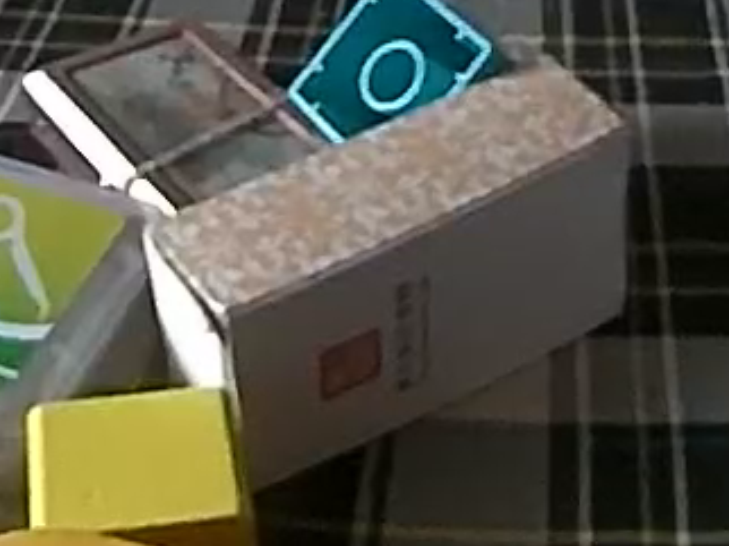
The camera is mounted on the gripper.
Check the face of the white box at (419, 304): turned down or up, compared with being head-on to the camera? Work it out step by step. Normal (right, down, forward): [0.54, 0.51, -0.67]
Result: Down.
